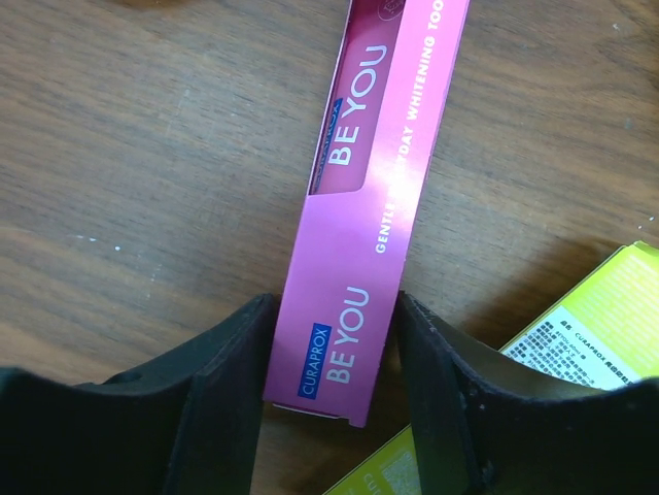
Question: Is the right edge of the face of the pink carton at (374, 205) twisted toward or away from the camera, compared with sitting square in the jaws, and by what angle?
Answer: Toward by 6 deg.

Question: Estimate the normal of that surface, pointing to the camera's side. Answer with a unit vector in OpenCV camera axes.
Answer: [-0.12, 0.03, -0.99]

